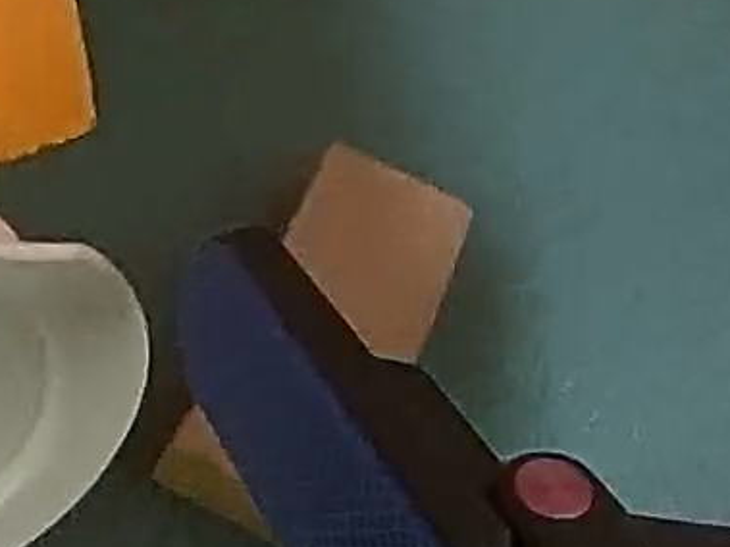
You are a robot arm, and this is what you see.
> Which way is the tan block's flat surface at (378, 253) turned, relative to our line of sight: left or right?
right
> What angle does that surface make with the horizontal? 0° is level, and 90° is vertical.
1°
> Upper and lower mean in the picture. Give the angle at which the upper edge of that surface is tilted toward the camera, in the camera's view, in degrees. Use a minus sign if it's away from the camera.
-31
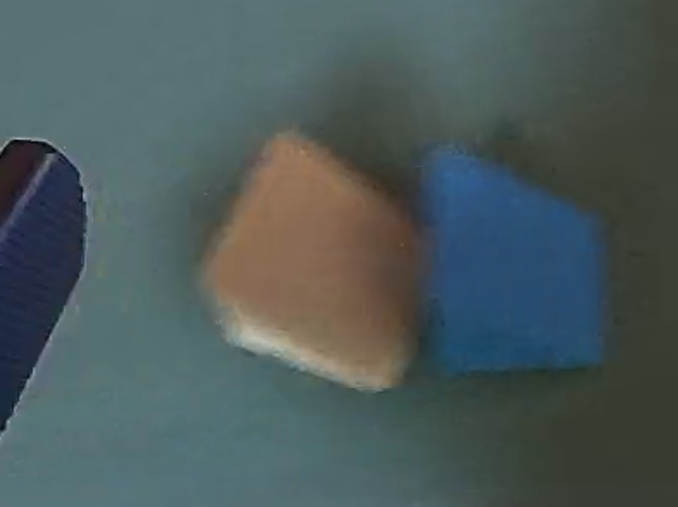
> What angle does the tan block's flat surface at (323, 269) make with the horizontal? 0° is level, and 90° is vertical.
44°
